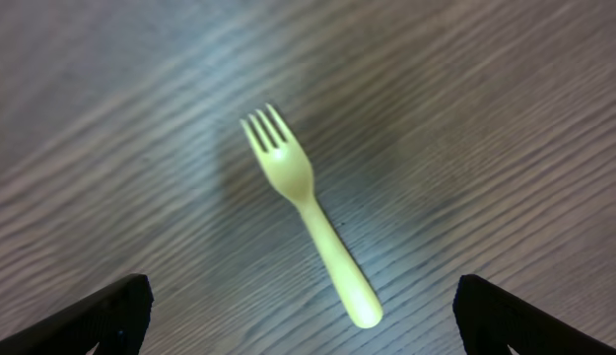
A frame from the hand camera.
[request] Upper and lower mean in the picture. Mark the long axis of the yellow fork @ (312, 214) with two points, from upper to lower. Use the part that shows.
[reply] (255, 111) and (373, 325)
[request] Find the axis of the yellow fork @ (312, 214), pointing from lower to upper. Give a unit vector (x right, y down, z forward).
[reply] x=-0.46, y=-0.85, z=-0.27
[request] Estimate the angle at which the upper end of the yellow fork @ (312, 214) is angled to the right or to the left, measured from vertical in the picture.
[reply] Left by 29°.
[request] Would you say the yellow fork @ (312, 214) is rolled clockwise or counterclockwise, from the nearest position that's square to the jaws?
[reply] CCW.
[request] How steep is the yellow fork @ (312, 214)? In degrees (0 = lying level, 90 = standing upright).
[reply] 0°.
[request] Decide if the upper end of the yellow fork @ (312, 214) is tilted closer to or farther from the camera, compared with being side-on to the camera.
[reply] Closer.
